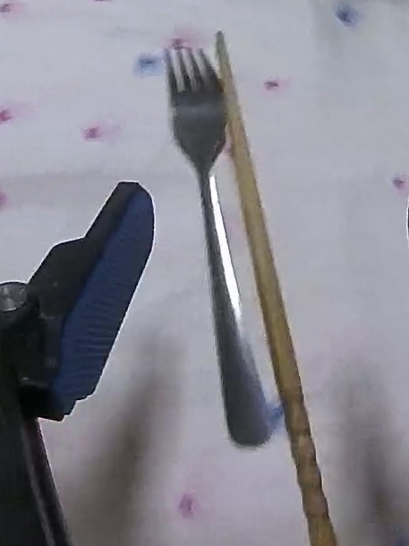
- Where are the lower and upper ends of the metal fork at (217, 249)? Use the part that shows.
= (252, 446) and (190, 47)
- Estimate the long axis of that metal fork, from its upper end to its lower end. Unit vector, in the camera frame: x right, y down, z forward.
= x=0.13, y=0.95, z=-0.30
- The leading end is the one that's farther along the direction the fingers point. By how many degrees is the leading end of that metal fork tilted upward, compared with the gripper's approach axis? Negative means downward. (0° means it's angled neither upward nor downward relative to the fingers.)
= 35
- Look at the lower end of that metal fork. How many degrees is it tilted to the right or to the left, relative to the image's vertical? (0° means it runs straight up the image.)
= right by 9°
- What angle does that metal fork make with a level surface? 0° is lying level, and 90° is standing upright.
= 0°
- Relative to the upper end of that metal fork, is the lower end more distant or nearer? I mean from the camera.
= nearer
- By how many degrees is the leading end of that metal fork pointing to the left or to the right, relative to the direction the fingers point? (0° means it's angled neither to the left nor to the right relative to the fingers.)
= left by 13°
